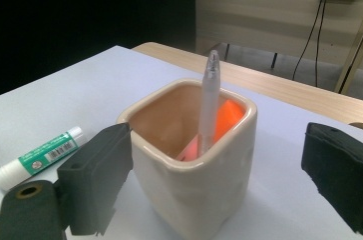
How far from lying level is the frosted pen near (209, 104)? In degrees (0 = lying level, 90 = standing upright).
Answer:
76°
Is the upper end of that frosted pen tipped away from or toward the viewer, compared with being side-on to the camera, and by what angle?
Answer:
26° toward
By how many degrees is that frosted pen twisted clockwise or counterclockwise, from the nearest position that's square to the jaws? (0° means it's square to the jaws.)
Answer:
4° CW
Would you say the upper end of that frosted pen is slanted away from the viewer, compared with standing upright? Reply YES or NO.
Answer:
YES
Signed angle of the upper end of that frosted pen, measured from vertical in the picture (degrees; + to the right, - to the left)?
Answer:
6
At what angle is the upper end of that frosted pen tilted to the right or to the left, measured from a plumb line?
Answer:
8° right
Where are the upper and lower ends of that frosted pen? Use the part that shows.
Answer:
(215, 50) and (203, 157)
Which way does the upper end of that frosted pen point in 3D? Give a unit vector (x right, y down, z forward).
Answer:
x=0.04, y=-0.87, z=-0.49
